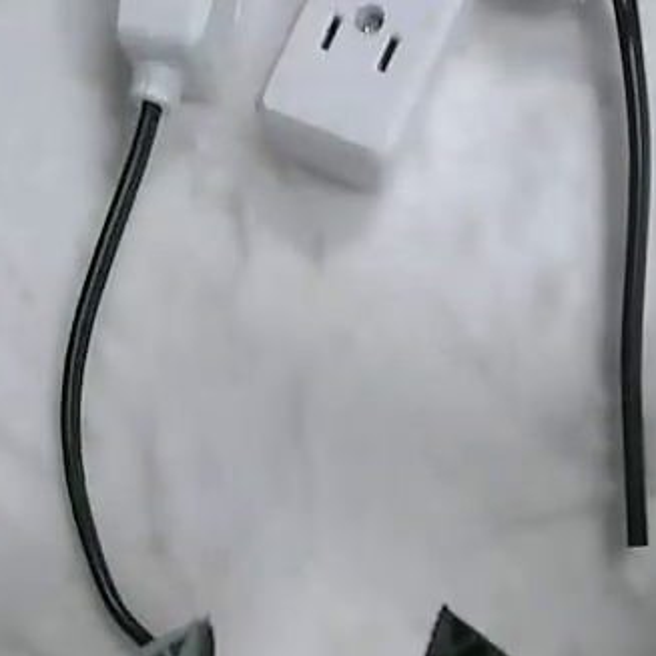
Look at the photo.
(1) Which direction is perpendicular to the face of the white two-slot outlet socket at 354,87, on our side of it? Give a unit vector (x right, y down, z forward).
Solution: x=-0.10, y=-0.22, z=-0.97
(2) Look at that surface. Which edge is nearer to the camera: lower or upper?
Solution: the lower edge
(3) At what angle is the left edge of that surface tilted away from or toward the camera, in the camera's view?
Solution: away from the camera by 5°
